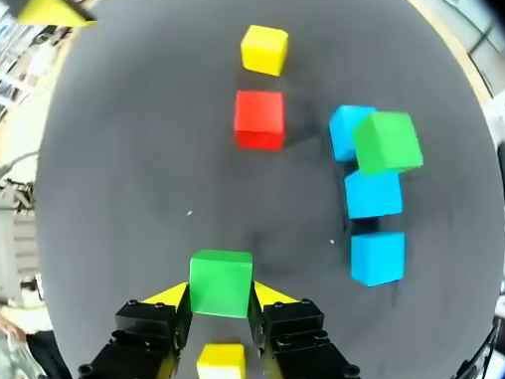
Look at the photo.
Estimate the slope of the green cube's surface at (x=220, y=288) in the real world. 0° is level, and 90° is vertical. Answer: 4 degrees
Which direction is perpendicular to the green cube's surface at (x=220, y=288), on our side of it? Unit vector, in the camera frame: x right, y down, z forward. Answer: (0.03, -0.15, -0.99)
